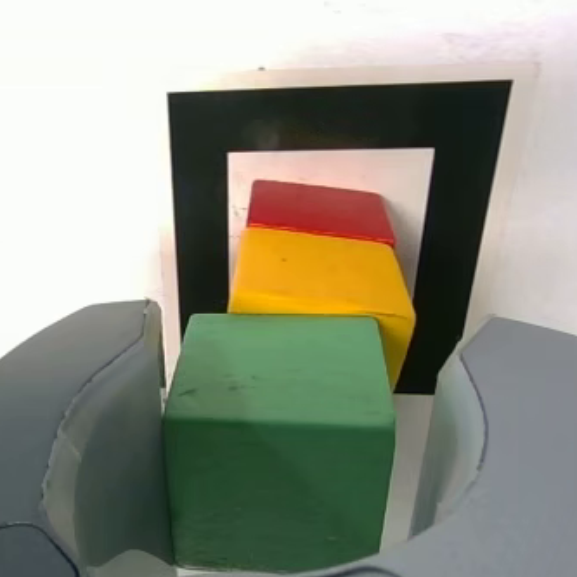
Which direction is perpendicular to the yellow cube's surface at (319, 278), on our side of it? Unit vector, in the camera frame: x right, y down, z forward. [0.12, -0.89, -0.44]
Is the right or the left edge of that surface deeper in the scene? Right.
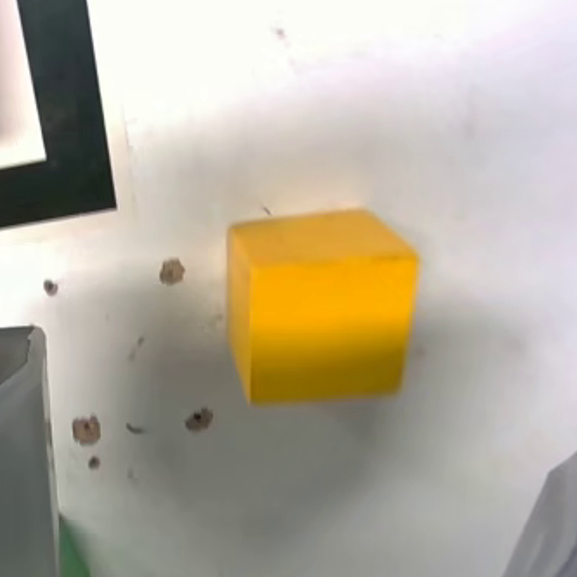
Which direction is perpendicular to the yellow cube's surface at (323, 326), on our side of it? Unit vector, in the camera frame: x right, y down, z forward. [0.20, 0.37, -0.91]
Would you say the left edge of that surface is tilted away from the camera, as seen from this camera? No.
